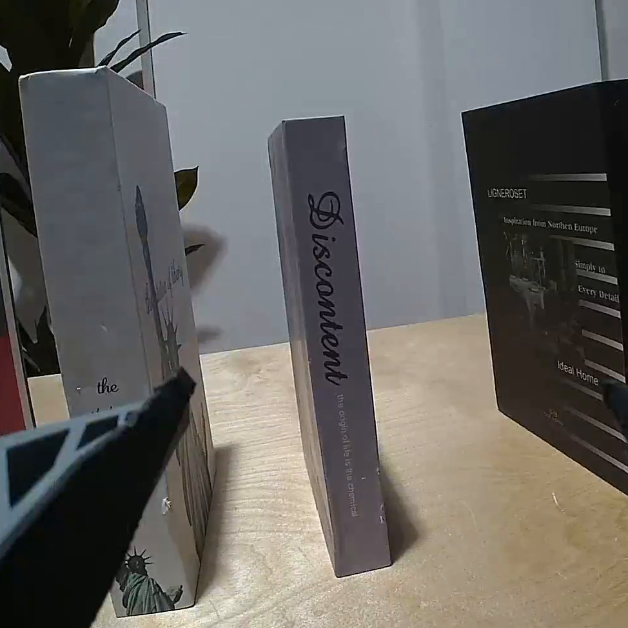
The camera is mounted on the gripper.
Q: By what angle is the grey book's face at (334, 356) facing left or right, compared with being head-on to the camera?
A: right by 6°
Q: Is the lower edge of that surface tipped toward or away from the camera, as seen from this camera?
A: away
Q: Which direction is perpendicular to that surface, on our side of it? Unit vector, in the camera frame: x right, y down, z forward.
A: [0.07, 0.22, -0.97]
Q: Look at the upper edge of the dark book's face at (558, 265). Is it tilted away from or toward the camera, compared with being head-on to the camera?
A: toward
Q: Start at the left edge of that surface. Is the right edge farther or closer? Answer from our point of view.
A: closer
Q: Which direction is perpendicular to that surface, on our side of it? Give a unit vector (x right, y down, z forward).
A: [-0.96, 0.20, -0.19]
